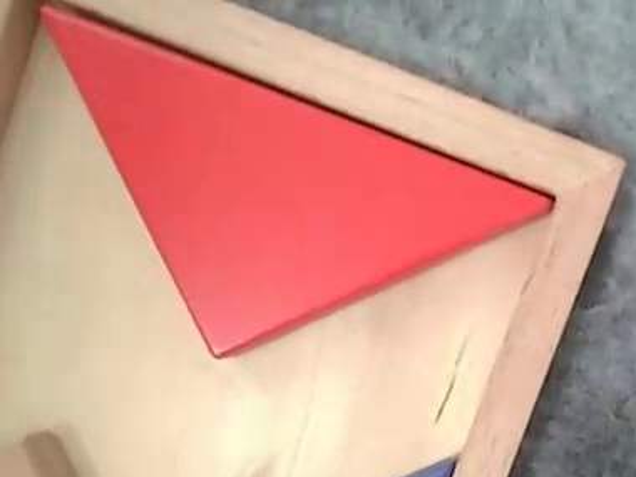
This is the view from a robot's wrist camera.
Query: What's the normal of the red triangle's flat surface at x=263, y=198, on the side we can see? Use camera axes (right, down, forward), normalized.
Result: [-0.28, -0.12, -0.95]
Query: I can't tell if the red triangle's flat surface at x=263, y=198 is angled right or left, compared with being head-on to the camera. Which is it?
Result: left
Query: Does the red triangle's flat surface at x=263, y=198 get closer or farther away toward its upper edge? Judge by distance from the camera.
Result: farther away
